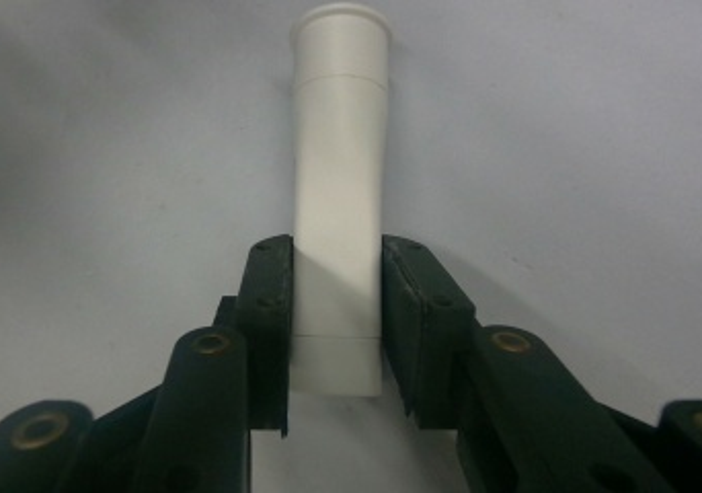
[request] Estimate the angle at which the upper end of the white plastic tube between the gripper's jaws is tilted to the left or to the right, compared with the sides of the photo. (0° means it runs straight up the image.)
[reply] 1 deg to the right
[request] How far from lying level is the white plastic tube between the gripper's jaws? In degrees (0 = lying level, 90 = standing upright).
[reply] 4 deg
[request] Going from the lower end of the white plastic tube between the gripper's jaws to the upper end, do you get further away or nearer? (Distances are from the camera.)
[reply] Further away
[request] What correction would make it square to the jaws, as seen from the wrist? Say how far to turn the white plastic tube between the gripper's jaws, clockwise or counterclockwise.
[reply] Turn it 2 deg counterclockwise
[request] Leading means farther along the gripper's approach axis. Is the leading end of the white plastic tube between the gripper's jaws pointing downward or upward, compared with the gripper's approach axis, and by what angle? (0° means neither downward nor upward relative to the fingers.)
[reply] 65 deg upward
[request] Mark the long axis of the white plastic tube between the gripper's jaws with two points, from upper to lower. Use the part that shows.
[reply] (341, 2) and (334, 395)
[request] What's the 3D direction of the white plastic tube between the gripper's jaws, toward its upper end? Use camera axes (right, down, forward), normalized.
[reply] [0.01, -0.99, 0.12]
